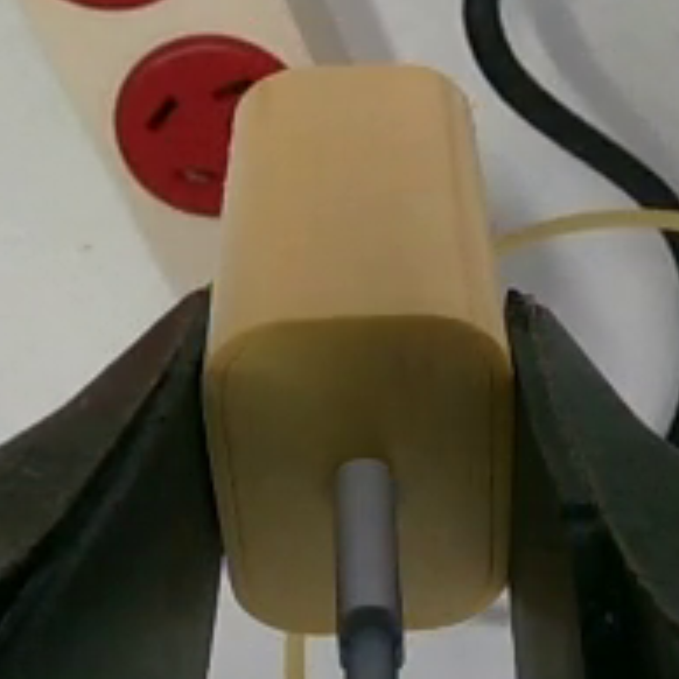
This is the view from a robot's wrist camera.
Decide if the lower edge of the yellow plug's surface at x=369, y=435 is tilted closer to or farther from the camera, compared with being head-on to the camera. Farther from the camera.
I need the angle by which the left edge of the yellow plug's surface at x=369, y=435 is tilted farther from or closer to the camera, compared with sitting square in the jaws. 3 deg closer to the camera.
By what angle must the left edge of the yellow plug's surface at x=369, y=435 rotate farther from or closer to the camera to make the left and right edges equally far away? Turn it 1 deg farther from the camera.
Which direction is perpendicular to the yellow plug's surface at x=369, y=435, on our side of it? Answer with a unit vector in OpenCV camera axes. (0.00, 0.58, -0.82)
